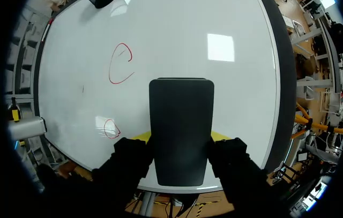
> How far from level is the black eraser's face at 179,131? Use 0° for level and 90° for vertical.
2 deg
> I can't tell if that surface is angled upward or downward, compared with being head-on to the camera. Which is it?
down
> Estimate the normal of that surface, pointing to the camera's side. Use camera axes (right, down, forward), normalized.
(-0.08, 0.20, -0.98)
